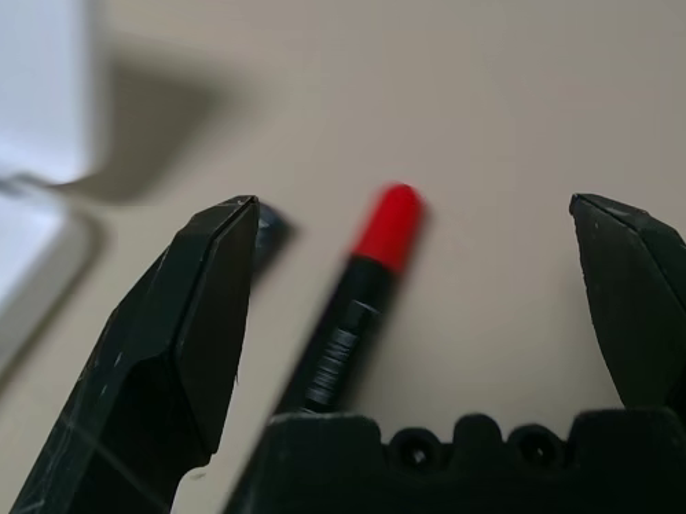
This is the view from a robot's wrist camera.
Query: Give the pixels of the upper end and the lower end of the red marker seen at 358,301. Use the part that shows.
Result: 413,189 and 297,424
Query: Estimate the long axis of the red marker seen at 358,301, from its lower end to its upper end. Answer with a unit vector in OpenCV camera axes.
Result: (0.44, -0.82, 0.36)
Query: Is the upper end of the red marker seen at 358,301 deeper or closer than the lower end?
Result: deeper
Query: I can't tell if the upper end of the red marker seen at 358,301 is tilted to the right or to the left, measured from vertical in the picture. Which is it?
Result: to the right
